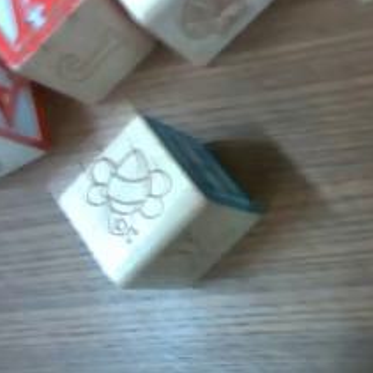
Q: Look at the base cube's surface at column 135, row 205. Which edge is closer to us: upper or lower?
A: Lower.
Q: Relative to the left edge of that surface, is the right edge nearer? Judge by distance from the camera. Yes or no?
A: Yes.
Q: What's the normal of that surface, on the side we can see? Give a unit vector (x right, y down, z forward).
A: x=-0.52, y=-0.15, z=-0.84
